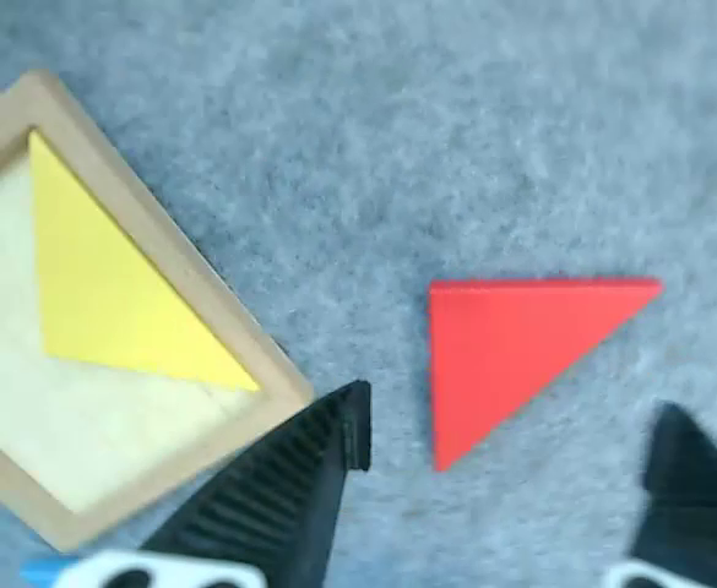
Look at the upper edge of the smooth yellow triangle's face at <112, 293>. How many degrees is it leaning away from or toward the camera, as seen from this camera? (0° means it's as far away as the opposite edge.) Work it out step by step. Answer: Normal (right, down, forward): x=-0.11, y=0.36, z=-0.93
Result: toward the camera by 24°
